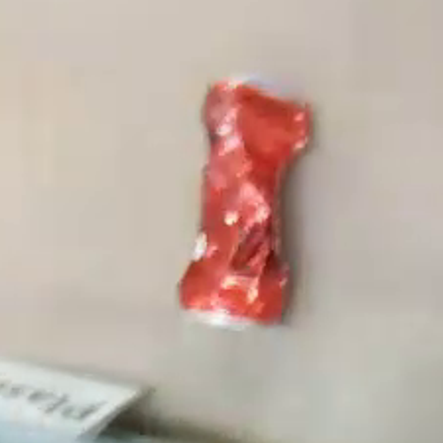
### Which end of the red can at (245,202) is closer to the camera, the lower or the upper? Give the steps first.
Ends: upper (258,82); lower (232,321)
Axis, lower to upper (right, down, forward): [0.11, -0.97, 0.24]
Result: The lower end

